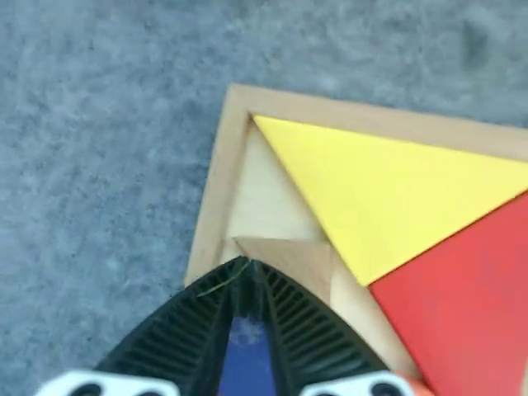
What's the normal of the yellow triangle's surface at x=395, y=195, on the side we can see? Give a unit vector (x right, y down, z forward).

(-0.21, -0.08, -0.97)

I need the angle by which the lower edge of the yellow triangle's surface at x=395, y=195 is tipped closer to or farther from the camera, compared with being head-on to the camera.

closer by 5°

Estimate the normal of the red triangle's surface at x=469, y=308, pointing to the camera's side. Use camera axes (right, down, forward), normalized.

(-0.20, -0.06, -0.98)

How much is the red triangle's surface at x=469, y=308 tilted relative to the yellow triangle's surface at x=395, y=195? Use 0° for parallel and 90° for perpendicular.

2°

